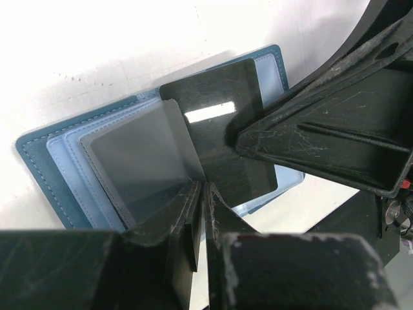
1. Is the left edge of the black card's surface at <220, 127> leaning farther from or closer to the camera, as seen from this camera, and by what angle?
closer by 21 deg
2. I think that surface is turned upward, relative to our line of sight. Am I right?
no
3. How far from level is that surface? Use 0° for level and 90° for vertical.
11 deg
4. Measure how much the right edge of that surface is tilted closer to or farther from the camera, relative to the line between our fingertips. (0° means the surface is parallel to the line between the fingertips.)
farther by 19 deg
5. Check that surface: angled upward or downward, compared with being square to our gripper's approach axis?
up
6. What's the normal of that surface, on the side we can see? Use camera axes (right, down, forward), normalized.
[0.30, 0.29, -0.91]
